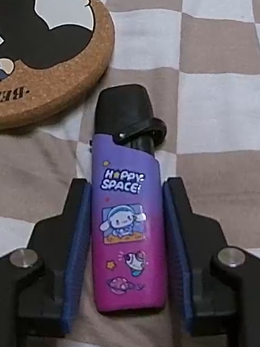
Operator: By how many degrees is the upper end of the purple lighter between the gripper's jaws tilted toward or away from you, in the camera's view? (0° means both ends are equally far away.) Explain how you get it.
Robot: Ends: upper (125, 85); lower (126, 311)
Axis, lower to upper (right, down, forward): [-0.01, -0.90, 0.43]
Result: 24° away from me
